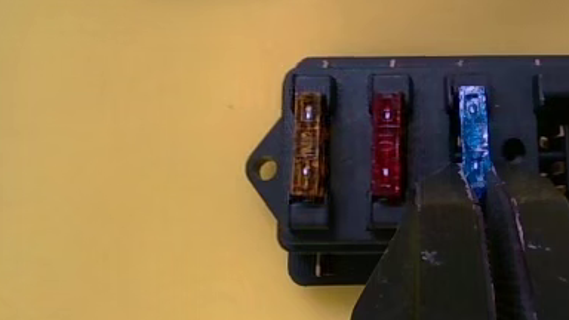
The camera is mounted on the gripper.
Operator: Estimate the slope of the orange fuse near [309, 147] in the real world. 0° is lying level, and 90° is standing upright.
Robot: 0°.
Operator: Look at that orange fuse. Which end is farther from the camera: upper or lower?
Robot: The upper end.
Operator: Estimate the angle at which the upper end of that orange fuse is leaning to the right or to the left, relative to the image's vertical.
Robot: 0°.
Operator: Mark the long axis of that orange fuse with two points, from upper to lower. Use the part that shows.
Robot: [309, 92] and [309, 203]
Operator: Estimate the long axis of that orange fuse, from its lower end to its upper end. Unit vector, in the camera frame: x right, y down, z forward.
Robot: [0.01, -0.98, 0.19]
